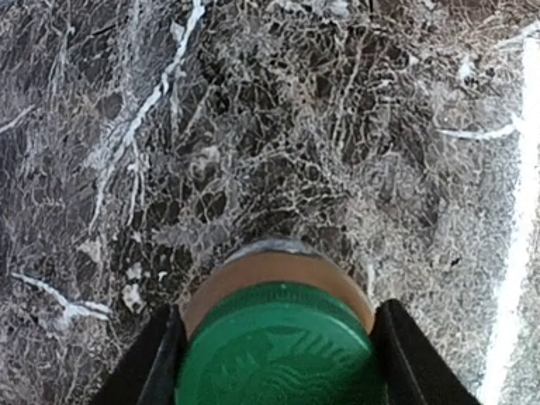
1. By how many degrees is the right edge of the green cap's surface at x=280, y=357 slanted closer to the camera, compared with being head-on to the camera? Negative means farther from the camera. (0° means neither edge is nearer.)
-1
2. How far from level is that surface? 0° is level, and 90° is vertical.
7°
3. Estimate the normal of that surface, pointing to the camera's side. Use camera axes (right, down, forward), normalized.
x=-0.01, y=0.01, z=-1.00
